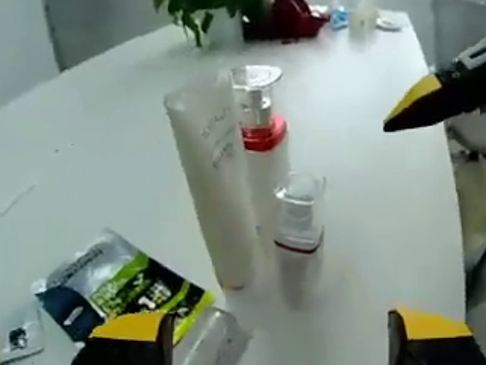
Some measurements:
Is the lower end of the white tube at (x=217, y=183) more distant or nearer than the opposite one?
More distant.
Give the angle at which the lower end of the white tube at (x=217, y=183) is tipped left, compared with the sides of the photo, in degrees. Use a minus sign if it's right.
-12
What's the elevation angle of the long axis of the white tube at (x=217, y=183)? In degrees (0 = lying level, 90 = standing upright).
87 degrees.
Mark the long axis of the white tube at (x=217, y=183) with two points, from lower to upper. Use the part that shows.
(x=242, y=288) and (x=196, y=77)
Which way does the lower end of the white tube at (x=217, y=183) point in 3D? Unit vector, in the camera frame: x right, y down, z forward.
[0.13, 0.81, 0.58]
